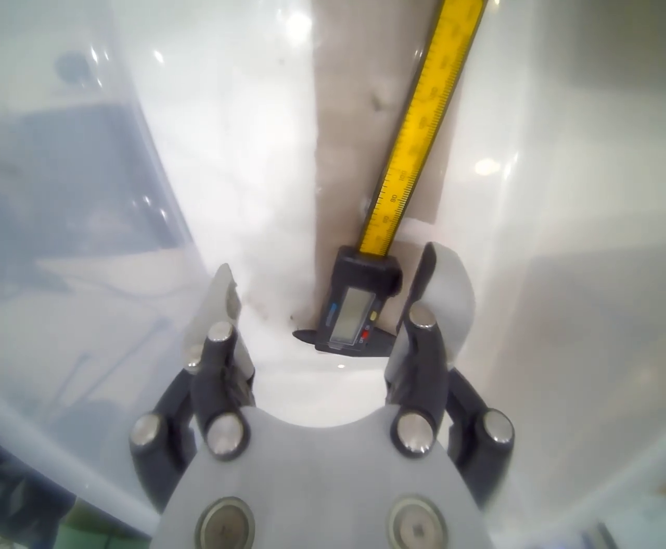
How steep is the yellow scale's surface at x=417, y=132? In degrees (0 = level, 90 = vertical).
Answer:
5°
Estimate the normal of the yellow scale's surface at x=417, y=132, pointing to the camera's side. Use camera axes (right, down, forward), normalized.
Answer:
[-0.09, 0.49, -0.87]
